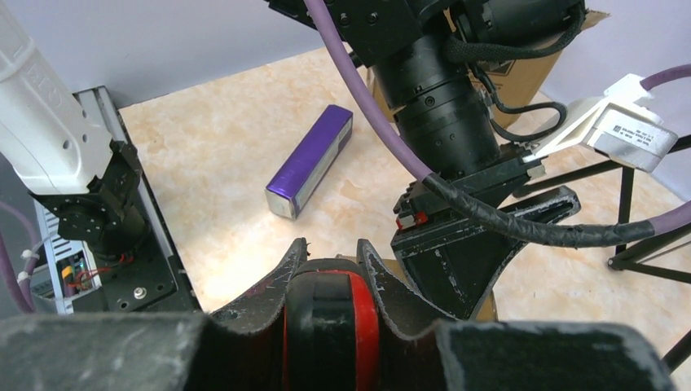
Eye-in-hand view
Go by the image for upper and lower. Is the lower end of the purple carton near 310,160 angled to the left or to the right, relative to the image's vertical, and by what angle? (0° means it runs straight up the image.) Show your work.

Ends: lower 273,212; upper 347,108
Result: 35 deg to the left

